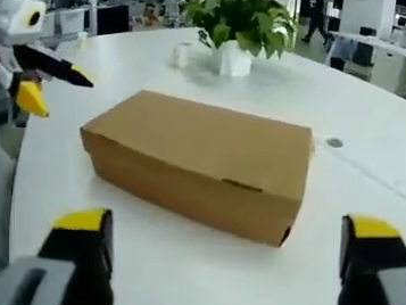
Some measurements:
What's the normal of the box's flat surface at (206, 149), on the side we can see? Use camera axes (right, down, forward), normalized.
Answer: x=0.03, y=-0.80, z=-0.60
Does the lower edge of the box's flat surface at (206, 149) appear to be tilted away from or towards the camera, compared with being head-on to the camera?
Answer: Towards.
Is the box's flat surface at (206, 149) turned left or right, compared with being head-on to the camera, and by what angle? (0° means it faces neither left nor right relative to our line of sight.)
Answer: 3 degrees right.
